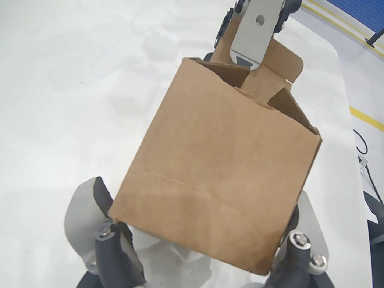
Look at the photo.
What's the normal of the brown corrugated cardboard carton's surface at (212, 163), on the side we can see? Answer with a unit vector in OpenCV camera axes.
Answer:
x=0.00, y=-0.20, z=-0.98
